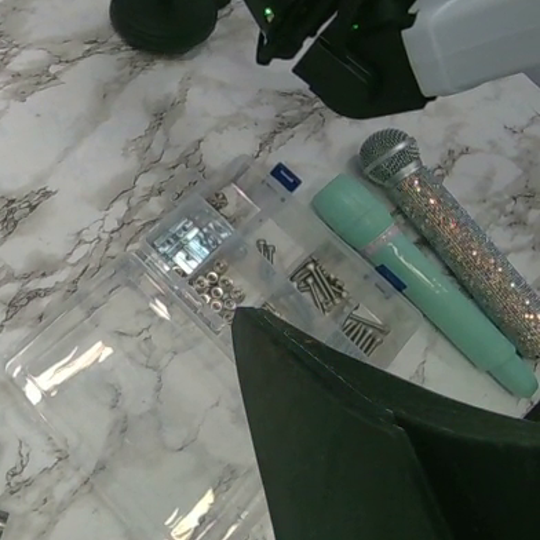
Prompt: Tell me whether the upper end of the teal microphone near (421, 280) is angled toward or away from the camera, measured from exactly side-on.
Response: Toward.

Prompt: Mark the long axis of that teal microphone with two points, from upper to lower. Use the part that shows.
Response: (328, 184) and (532, 394)

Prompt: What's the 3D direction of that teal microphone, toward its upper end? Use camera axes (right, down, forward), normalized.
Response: [-0.66, -0.75, -0.07]

